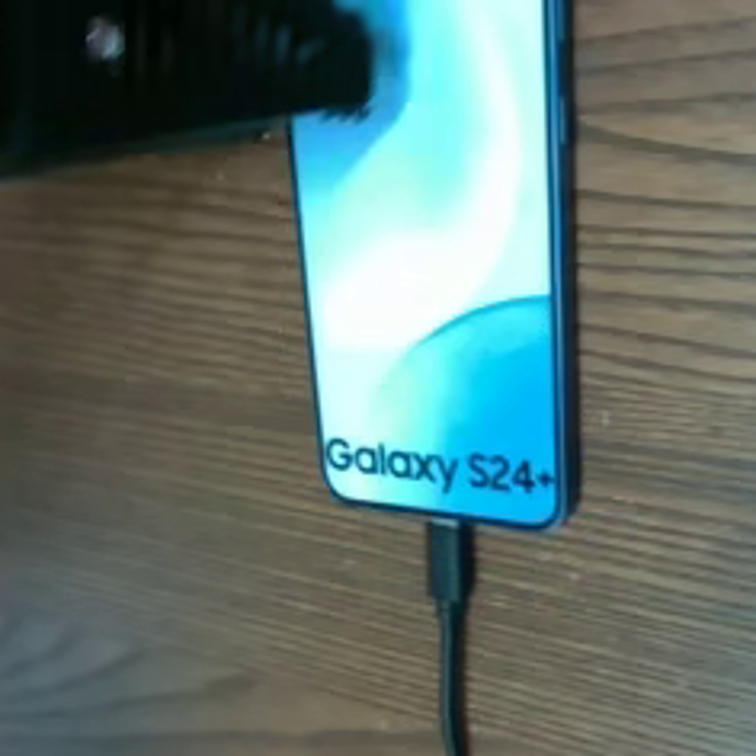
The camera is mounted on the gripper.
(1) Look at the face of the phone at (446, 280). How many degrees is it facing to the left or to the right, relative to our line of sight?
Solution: Left by 35°
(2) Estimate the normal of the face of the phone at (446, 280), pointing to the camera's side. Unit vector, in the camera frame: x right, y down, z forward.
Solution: (-0.62, 0.15, -0.77)
